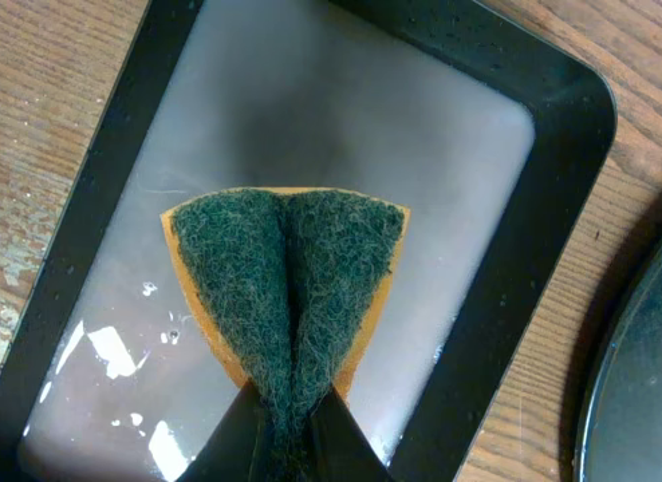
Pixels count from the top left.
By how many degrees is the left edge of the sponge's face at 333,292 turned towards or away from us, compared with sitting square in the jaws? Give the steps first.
Normal (right, down, forward): [0.12, -0.48, -0.87]
Line between the fingertips: [1.00, 0.01, 0.10]
Result: towards by 2°
